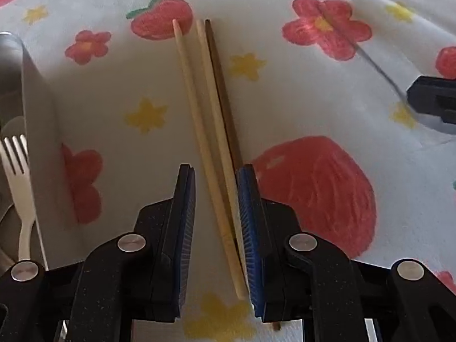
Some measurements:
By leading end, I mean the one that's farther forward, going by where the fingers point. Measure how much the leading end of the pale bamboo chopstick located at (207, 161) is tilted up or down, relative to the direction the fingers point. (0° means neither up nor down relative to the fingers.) 37 deg up
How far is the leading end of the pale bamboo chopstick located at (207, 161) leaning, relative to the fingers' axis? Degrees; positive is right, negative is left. -16
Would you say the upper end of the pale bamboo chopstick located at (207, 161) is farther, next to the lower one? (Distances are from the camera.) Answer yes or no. yes
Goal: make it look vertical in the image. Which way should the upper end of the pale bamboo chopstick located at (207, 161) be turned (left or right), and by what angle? turn it 14 deg right
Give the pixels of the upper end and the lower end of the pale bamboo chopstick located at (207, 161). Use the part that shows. (174, 20) and (242, 300)
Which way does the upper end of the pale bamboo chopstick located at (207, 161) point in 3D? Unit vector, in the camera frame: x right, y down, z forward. (-0.24, -0.89, 0.39)
